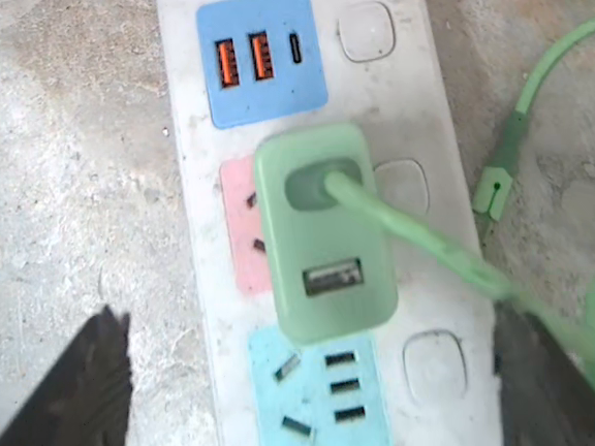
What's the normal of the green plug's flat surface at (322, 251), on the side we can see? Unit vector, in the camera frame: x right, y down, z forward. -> [0.05, 0.17, -0.98]
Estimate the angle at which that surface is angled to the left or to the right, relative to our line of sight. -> Right by 5°.
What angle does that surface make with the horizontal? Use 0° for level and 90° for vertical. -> 8°.
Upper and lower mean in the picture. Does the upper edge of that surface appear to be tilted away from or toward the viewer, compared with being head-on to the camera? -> Toward.
